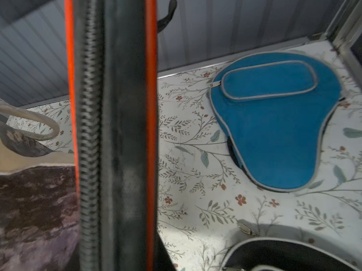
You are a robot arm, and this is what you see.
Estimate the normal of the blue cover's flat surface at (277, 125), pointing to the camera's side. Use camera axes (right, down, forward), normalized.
[-0.17, -0.42, -0.89]
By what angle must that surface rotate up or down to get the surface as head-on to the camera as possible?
turn it 28° down
